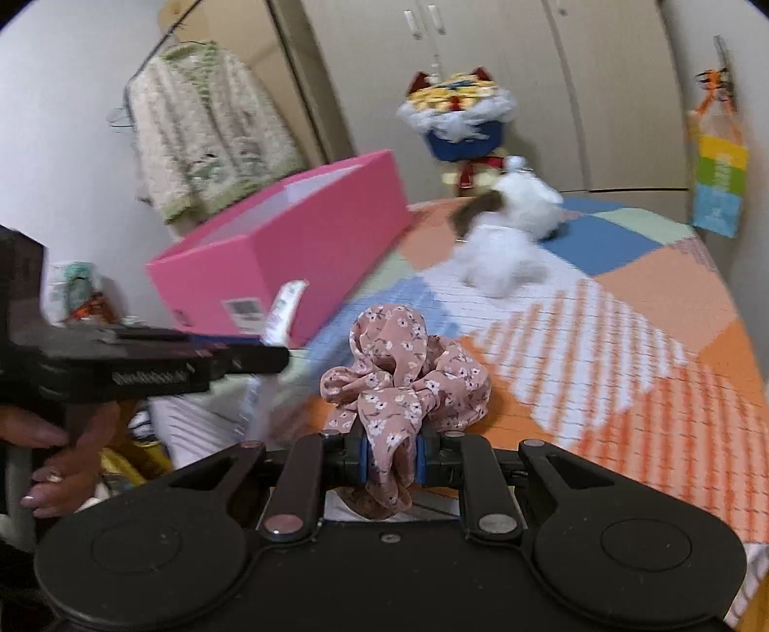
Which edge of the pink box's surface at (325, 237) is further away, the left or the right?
Right

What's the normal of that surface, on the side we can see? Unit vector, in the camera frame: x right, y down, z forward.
(0.87, -0.01, -0.49)

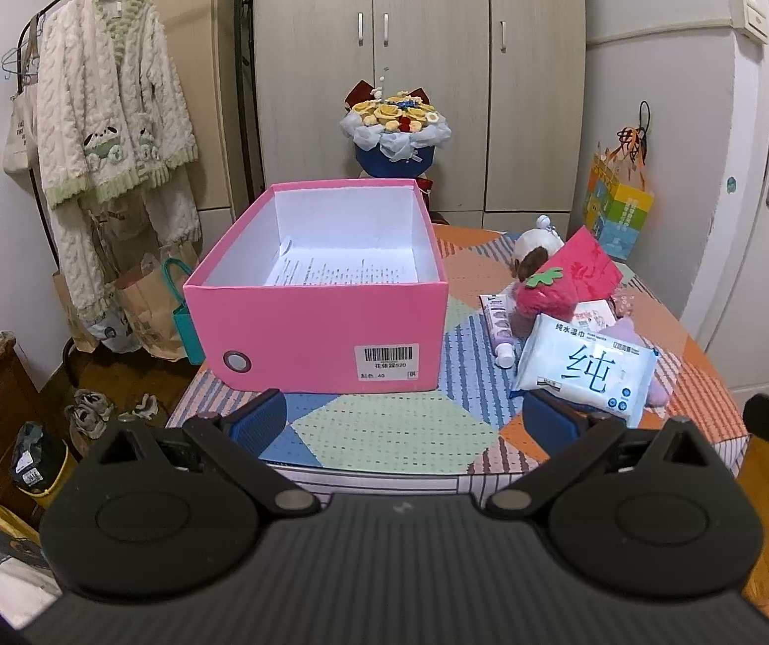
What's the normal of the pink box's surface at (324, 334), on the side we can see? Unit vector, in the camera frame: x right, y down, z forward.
(0.00, 0.61, -0.79)

